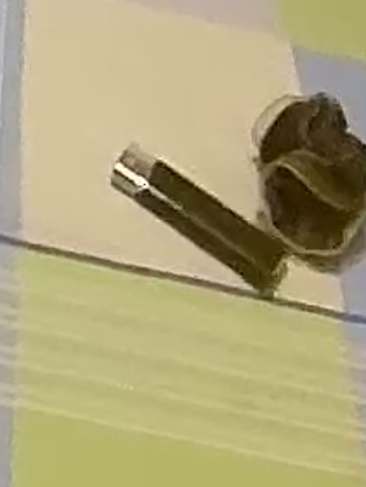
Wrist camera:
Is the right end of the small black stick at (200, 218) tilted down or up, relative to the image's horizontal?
Down.
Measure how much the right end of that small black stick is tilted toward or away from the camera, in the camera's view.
Toward the camera by 5 degrees.
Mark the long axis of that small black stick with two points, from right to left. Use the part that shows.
(282, 280) and (116, 158)
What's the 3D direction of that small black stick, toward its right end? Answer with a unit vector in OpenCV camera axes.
x=0.83, y=0.55, z=-0.09
